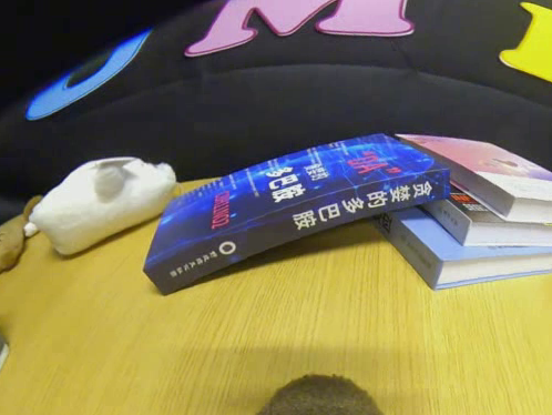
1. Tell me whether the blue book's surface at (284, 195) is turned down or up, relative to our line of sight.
up
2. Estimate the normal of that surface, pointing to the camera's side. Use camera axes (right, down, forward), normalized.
[-0.33, -0.84, -0.44]
